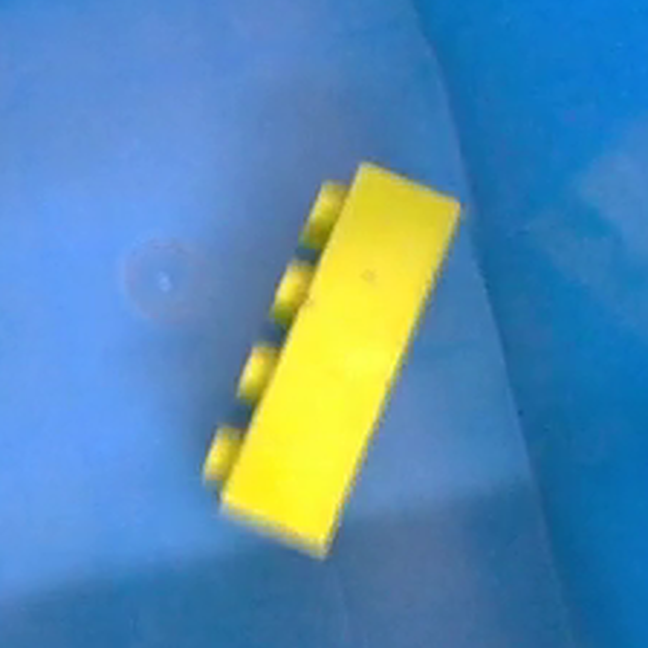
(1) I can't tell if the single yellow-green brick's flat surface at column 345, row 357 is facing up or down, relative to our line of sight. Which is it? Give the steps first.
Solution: Normal (right, down, forward): [-0.01, -0.17, -0.99]
Result: Up
